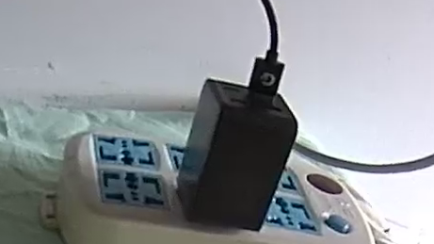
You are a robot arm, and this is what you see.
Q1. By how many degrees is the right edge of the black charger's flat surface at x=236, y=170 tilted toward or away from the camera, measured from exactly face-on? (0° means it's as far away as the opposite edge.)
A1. Away from the camera by 11 degrees.

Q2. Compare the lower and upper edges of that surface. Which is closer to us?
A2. The upper edge.

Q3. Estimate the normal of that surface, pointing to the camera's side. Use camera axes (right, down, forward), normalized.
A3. (0.15, 0.45, -0.88)

